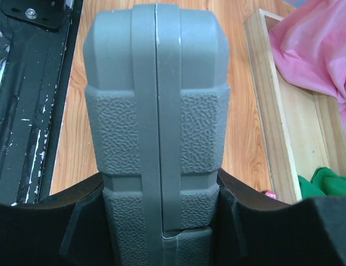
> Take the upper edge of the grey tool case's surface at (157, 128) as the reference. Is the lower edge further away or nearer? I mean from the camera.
Further away.
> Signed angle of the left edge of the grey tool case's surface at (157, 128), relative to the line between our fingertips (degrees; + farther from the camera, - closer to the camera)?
-4
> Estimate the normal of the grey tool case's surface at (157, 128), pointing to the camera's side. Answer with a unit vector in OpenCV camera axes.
(0.05, 0.33, -0.94)
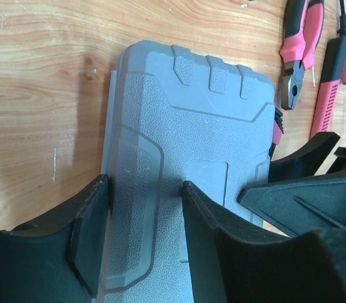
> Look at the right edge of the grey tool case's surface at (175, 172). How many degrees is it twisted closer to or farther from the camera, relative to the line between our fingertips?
25° farther.
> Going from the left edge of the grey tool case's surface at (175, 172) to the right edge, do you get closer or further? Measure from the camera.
Further.
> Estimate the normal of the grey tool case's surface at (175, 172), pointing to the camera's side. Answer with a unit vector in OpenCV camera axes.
(0.51, 0.02, -0.86)
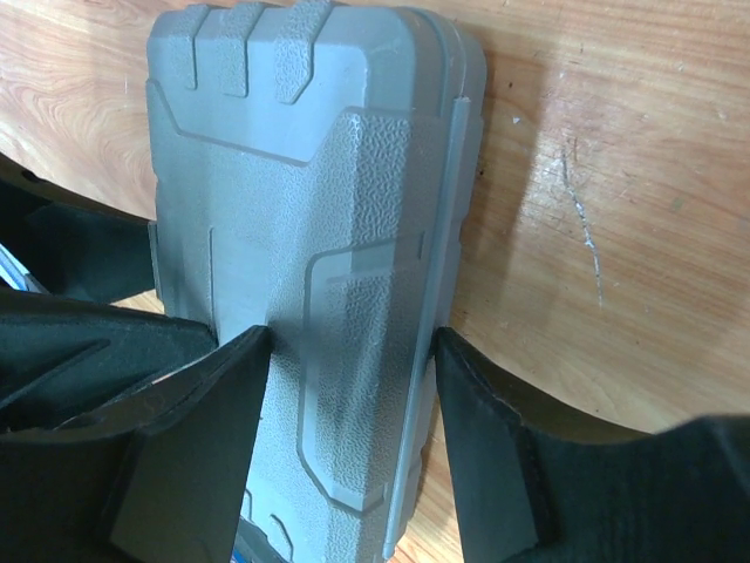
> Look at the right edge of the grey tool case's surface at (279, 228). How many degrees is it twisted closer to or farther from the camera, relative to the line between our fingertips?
41° closer.
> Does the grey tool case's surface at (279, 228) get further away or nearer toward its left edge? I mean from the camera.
Further away.
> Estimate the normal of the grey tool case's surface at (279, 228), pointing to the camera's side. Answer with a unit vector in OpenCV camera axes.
(-0.65, 0.24, -0.72)
